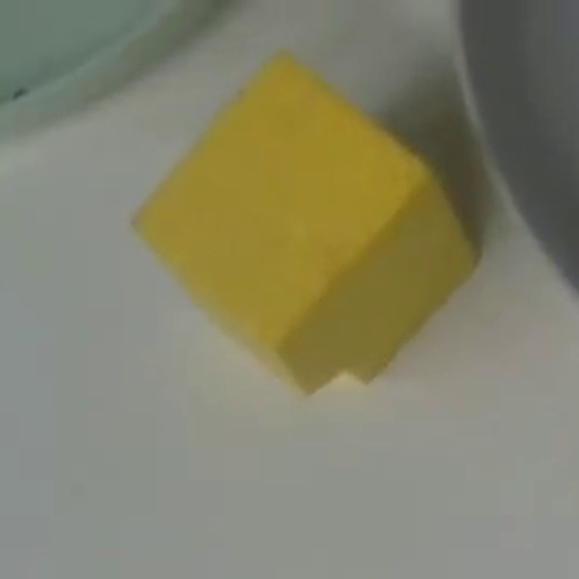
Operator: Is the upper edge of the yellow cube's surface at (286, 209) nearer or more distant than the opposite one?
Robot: More distant.
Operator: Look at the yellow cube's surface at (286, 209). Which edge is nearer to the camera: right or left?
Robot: The right edge.
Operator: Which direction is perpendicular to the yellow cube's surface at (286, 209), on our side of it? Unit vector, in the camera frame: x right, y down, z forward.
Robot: (-0.29, -0.35, -0.89)
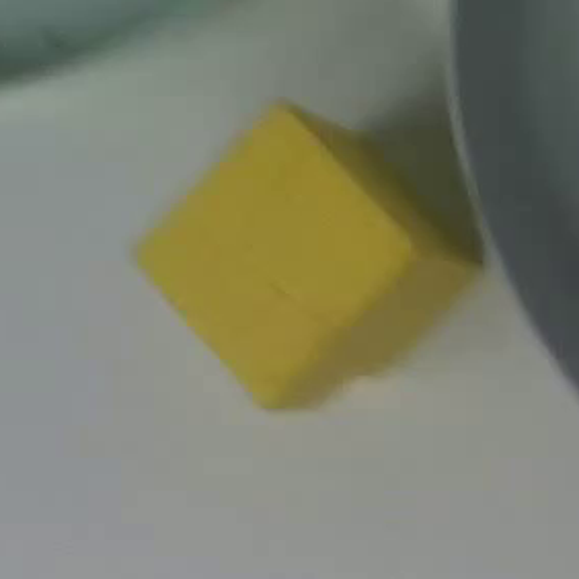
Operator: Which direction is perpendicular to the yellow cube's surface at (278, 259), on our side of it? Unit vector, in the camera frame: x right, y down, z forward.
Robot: (-0.37, -0.11, -0.92)
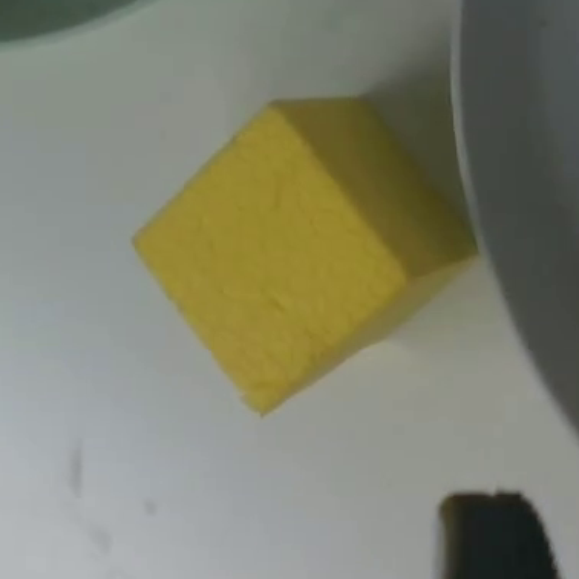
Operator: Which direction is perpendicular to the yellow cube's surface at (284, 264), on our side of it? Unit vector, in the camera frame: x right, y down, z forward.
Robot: (-0.42, 0.14, -0.89)
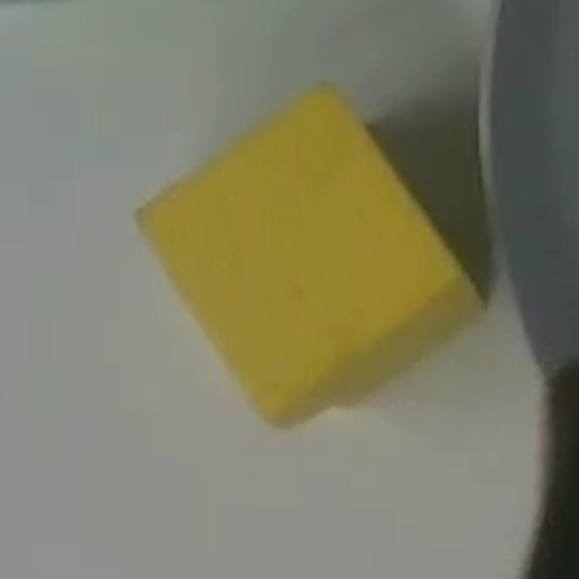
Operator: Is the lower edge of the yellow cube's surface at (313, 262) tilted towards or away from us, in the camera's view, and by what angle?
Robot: 8 deg towards us.
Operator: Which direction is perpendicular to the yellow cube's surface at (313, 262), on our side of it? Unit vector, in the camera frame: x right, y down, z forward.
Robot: (-0.15, -0.12, -0.98)
